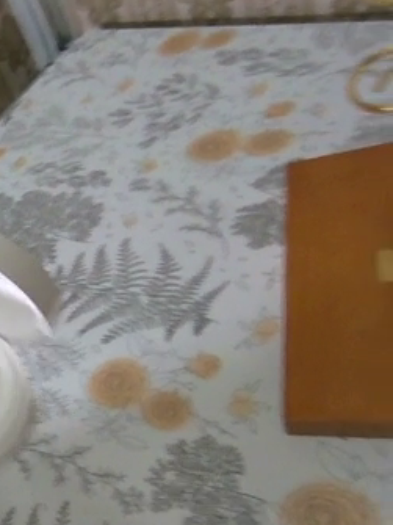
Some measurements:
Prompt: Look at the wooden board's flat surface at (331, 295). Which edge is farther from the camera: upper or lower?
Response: Upper.

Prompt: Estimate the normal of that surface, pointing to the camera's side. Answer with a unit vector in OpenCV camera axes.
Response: (-0.22, -0.65, -0.72)

